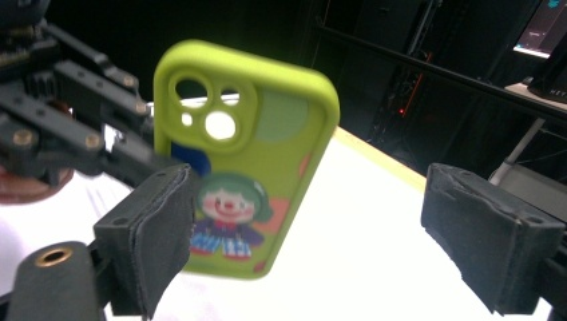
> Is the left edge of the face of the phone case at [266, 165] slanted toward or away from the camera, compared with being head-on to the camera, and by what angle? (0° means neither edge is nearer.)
7° away
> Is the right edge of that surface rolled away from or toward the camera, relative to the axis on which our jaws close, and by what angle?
3° toward
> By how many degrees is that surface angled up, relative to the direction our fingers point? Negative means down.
-16
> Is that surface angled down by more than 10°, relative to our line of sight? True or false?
true
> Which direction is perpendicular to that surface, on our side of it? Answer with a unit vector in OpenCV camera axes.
[-0.05, 0.55, -0.83]
